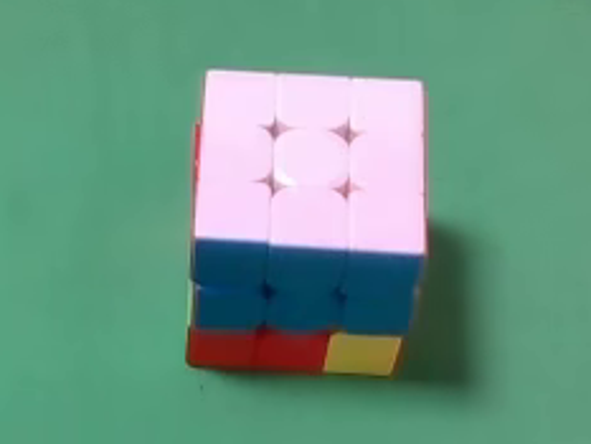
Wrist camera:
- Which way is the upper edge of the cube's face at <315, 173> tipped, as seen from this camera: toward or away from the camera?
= Away from the camera.
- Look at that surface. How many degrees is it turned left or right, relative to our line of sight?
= Right by 8°.
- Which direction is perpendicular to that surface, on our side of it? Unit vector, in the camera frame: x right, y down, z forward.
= (0.10, -0.61, -0.78)
